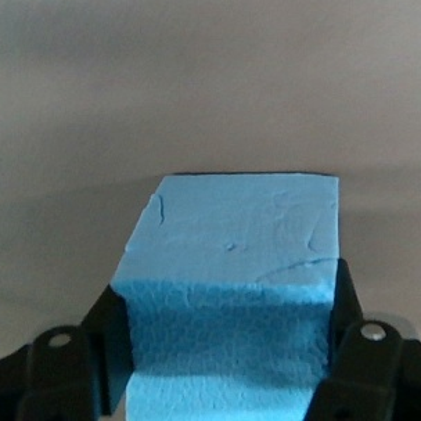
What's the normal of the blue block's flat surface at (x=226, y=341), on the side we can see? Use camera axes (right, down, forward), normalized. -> x=-0.16, y=0.41, z=-0.90
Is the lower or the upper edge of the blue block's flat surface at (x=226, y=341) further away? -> the lower edge
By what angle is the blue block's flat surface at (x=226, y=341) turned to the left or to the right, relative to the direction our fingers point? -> 4° to the left
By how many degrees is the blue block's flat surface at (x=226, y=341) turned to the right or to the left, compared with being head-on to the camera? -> 9° to the left
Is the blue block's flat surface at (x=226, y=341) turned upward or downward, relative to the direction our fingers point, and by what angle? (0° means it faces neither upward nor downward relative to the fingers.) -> 5° downward
